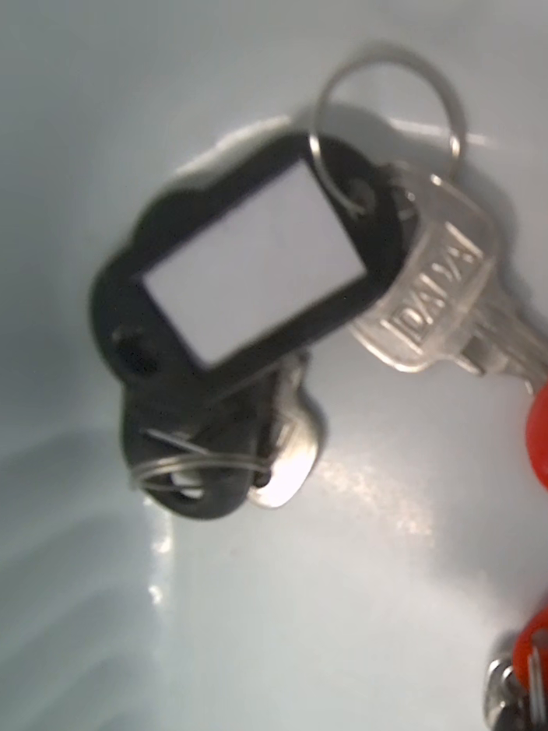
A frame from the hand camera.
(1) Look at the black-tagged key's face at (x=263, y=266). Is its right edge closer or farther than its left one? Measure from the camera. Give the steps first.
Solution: Normal (right, down, forward): x=-0.36, y=0.31, z=-0.88
Result: Closer
